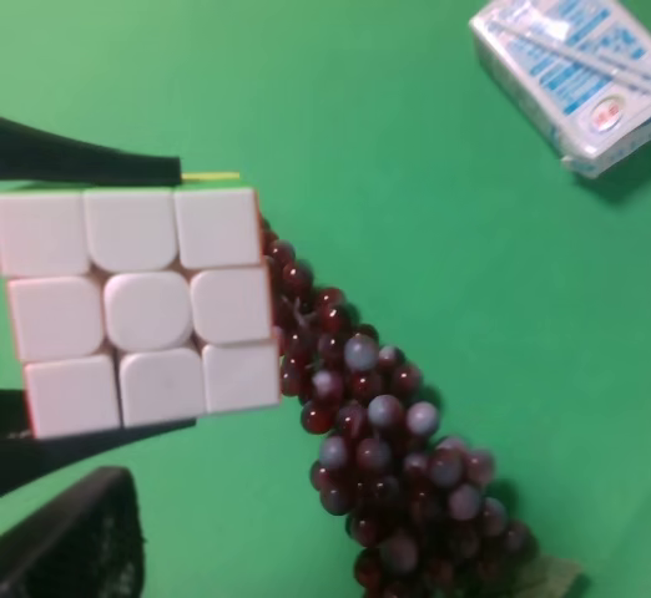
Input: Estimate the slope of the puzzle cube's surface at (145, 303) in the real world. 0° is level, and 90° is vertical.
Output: 37°.
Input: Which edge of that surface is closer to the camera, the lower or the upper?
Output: Upper.
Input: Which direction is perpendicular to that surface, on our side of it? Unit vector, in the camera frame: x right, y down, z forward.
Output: [0.13, 0.29, -0.95]
